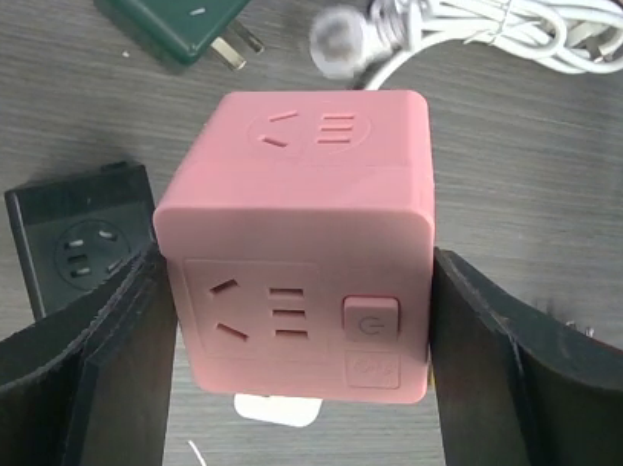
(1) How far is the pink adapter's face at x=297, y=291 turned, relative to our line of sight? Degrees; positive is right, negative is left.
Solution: -12
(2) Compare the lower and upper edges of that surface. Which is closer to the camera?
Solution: Upper
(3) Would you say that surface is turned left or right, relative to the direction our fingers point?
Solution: Left
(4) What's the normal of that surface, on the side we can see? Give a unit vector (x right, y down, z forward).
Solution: (-0.15, 0.54, -0.83)
